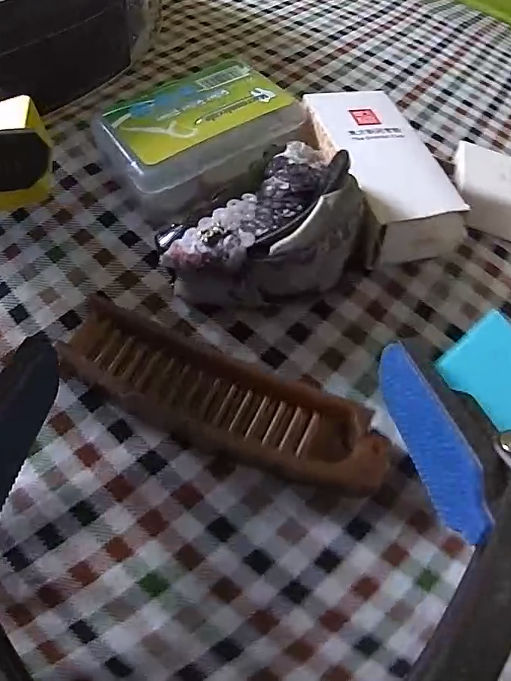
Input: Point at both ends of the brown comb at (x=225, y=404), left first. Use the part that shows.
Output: (x=67, y=327) and (x=389, y=466)
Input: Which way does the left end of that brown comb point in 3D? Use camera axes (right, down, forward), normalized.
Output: (-0.92, -0.37, 0.14)
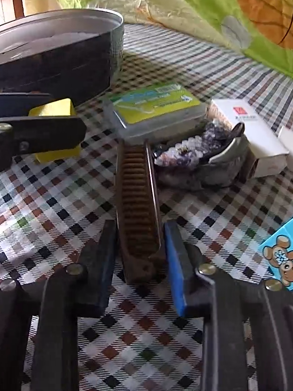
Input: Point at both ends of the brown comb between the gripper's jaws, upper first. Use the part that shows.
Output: (x=132, y=140) and (x=144, y=283)
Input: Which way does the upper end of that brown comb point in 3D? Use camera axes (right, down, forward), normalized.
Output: (-0.09, -0.87, 0.49)
